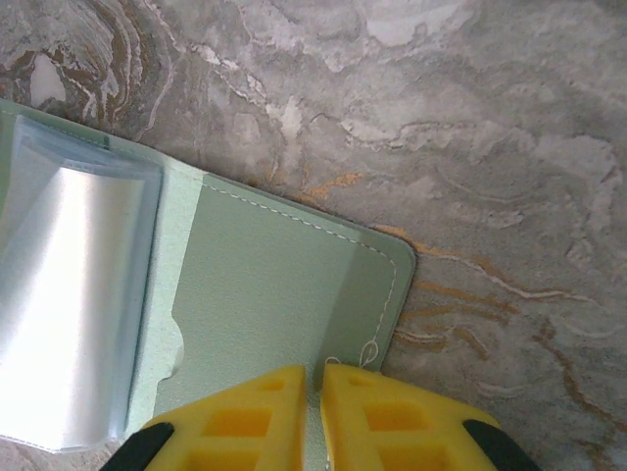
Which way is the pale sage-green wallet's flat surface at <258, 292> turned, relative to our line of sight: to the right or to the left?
left

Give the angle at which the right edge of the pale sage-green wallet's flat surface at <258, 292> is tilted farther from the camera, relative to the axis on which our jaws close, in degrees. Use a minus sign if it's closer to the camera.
-22

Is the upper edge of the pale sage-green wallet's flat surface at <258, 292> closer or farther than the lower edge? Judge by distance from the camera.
closer

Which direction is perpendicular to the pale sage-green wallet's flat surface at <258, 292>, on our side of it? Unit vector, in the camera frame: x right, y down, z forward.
(-0.39, 0.08, -0.92)

